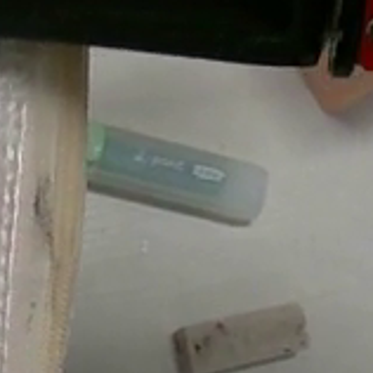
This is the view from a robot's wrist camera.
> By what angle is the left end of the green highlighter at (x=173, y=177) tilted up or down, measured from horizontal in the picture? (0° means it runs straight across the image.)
up by 15°
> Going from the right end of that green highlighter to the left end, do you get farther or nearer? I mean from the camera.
nearer
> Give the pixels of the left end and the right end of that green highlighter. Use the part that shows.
(x=82, y=152) and (x=264, y=202)
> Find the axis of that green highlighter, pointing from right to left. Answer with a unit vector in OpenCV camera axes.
x=-0.91, y=-0.26, z=-0.33
